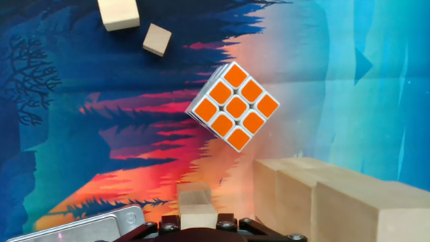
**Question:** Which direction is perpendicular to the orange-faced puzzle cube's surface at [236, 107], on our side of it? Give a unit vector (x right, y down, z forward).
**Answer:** x=0.20, y=0.06, z=-0.98

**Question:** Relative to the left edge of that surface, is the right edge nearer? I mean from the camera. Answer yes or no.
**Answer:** no

